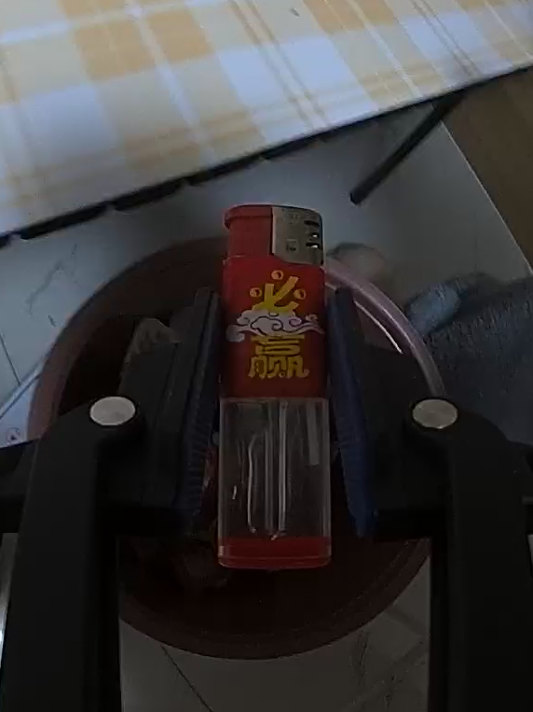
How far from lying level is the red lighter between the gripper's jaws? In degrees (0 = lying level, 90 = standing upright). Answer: 1 deg
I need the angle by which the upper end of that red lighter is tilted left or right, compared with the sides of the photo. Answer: right by 1 deg
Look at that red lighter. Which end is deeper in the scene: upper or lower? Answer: the upper end
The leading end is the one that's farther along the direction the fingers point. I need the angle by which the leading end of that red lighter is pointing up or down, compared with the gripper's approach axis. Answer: up by 41 deg
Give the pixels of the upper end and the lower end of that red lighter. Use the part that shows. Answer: [276, 205] and [270, 570]
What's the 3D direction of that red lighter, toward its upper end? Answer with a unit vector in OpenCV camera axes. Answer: [0.02, -0.97, 0.23]
